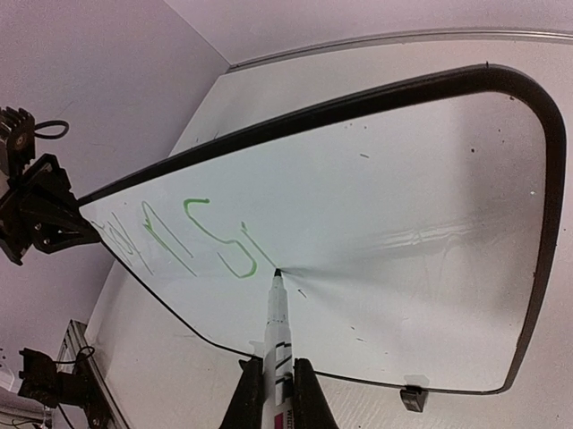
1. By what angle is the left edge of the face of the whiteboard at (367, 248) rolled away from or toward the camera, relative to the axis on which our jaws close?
24° away from the camera
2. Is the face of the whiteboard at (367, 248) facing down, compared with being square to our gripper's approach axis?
yes
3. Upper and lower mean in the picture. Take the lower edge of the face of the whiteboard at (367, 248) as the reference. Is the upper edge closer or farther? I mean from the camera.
closer
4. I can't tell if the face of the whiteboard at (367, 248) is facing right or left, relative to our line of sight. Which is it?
left
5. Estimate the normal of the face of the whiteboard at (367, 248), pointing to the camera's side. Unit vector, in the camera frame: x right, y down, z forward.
(-0.38, 0.67, -0.63)
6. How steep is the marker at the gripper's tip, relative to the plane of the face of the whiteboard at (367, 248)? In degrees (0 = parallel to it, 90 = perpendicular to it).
52°
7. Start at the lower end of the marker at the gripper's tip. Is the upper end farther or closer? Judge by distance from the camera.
farther
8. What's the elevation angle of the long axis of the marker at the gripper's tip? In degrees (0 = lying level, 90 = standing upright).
32°
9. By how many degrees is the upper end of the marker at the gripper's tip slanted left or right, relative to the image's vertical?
1° left
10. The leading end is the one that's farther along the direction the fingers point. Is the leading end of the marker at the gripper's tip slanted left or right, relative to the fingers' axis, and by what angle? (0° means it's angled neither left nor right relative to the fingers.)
1° left
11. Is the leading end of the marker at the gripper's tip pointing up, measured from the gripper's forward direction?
no
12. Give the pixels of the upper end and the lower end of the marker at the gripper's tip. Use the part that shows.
(277, 269) and (278, 428)
